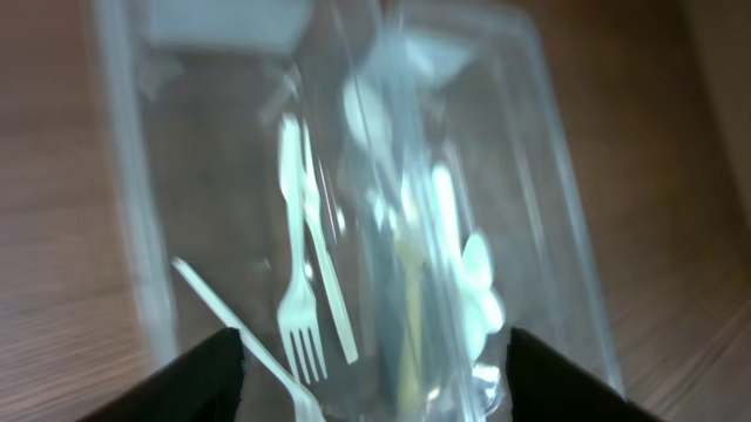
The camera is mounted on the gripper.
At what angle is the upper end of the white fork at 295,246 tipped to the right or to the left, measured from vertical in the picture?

left by 4°

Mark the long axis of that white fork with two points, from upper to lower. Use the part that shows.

287,115 and 304,383

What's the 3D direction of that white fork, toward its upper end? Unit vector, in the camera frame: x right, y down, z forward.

(-0.09, -0.99, 0.12)

